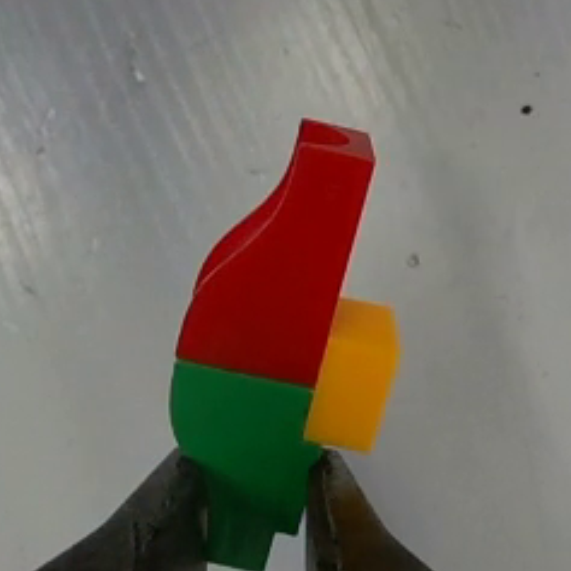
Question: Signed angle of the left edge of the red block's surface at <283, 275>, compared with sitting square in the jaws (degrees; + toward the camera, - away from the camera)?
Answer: 5

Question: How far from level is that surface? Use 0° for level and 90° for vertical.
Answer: 5 deg

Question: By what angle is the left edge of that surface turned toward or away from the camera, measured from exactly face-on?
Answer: 4 deg toward the camera

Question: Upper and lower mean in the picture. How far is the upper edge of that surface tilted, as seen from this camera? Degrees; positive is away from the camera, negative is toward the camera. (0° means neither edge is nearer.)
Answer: 0

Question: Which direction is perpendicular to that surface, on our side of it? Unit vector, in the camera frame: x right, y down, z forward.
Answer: (0.07, 0.01, -1.00)

